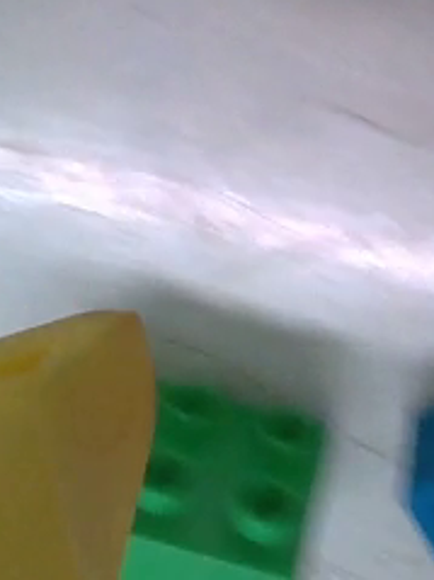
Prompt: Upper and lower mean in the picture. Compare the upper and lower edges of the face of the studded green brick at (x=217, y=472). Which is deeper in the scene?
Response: The upper edge.

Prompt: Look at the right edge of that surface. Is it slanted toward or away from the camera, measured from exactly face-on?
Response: Away.

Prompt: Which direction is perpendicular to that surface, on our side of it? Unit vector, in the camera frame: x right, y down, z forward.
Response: x=0.16, y=-0.73, z=-0.66

